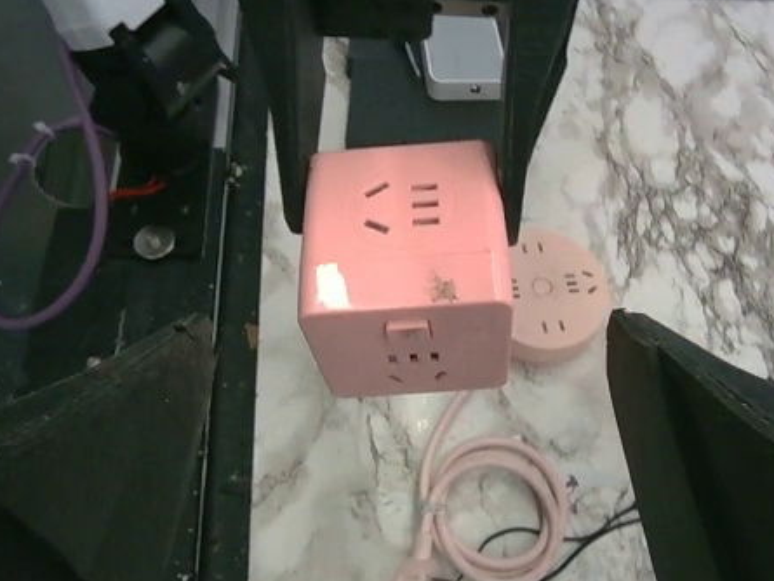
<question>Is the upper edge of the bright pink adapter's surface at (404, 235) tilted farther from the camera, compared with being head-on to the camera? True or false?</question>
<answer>True</answer>
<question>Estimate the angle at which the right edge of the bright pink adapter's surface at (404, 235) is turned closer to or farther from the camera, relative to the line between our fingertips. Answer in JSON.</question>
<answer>{"direction": "none", "degrees": 0}</answer>
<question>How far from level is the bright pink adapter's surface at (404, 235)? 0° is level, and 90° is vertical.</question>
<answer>9°</answer>
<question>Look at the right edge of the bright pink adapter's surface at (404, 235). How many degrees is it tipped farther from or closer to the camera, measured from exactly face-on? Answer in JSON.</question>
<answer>{"direction": "closer", "degrees": 5}</answer>
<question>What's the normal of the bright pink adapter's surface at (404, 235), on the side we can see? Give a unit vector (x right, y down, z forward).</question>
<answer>[-0.09, -0.56, -0.83]</answer>
